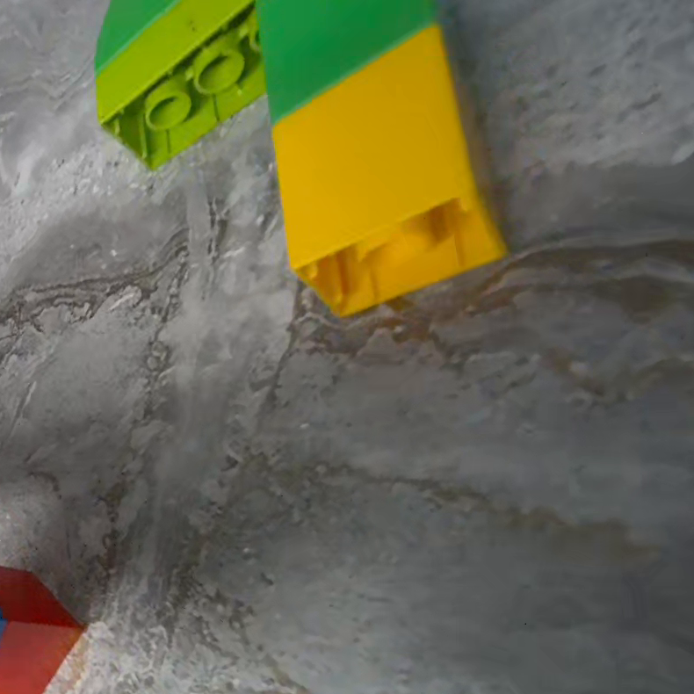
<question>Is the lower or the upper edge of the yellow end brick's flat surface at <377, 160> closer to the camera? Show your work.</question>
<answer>Normal (right, down, forward): [-0.36, -0.30, -0.88]
Result: lower</answer>
